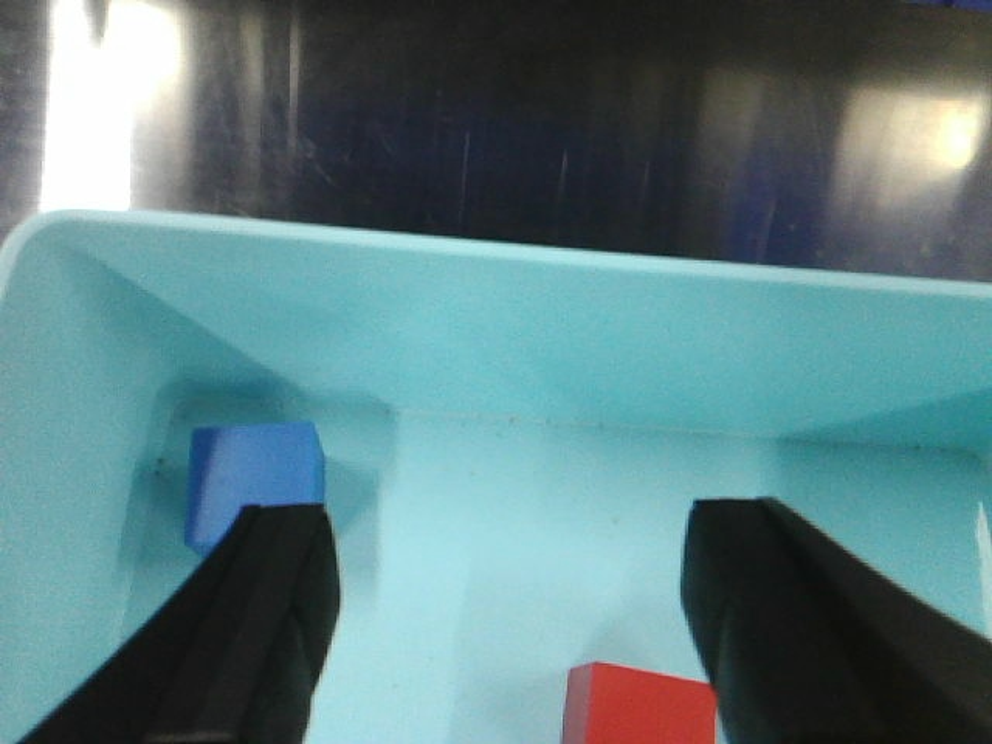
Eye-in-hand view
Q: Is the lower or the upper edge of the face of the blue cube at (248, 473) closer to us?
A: lower
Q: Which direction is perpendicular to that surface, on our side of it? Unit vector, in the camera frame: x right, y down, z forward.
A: [0.06, -0.44, -0.90]
